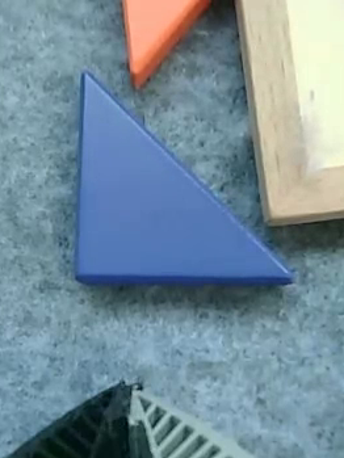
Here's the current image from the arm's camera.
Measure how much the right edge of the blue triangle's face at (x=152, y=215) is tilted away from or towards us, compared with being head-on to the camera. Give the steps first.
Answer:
Normal (right, down, forward): (-0.03, -0.22, -0.97)
Result: 4 degrees towards
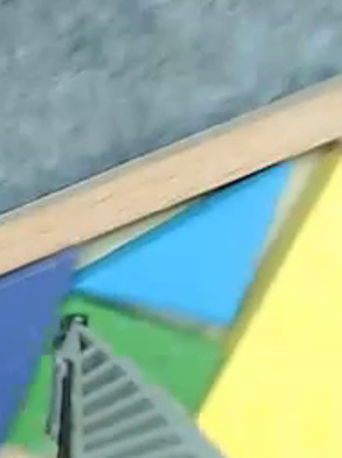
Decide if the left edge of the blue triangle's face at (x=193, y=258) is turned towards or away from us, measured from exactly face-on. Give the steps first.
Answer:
Normal (right, down, forward): (0.27, 0.20, -0.94)
Result: towards
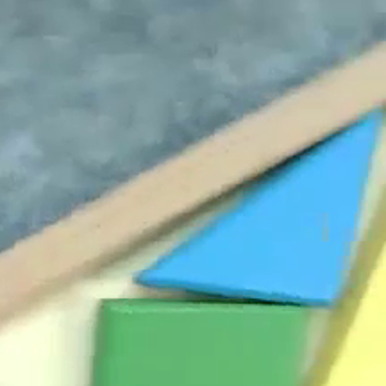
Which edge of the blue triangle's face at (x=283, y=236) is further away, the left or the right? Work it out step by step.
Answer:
Normal (right, down, forward): (0.28, -0.13, -0.95)
Result: right
